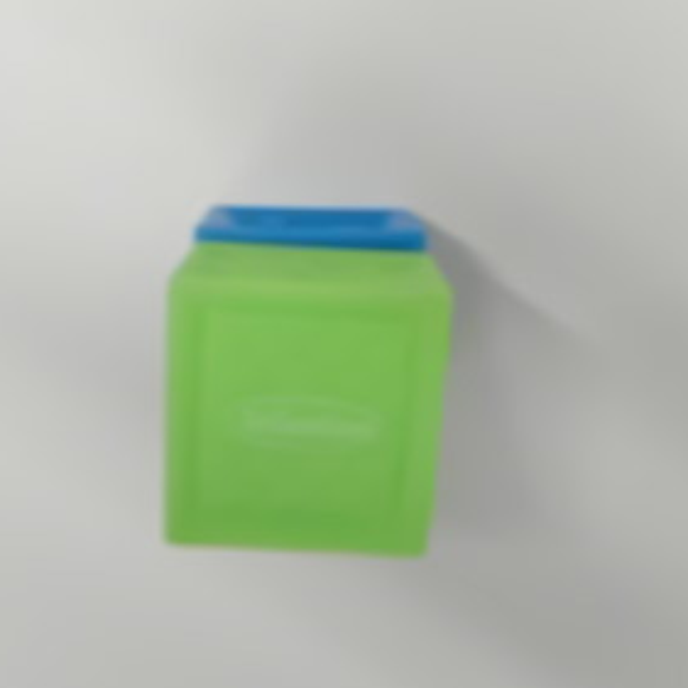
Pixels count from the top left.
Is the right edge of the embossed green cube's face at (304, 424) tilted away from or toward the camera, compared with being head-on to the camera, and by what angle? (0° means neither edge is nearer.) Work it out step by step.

Normal (right, down, forward): x=0.02, y=0.19, z=-0.98
Result: 0 deg.

